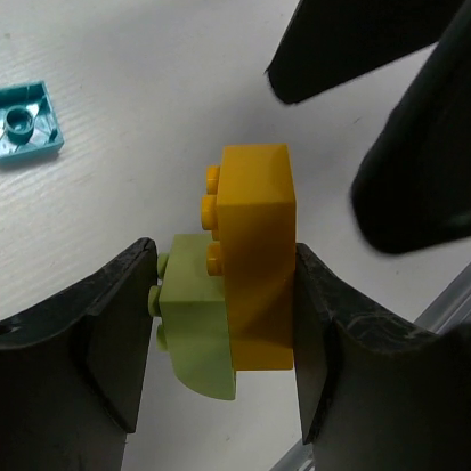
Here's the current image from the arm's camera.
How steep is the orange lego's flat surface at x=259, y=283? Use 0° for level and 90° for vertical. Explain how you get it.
Normal (right, down, forward): x=0.01, y=0.57, z=-0.82
Up: x=0.45, y=-0.02, z=-0.89
Result: 43°
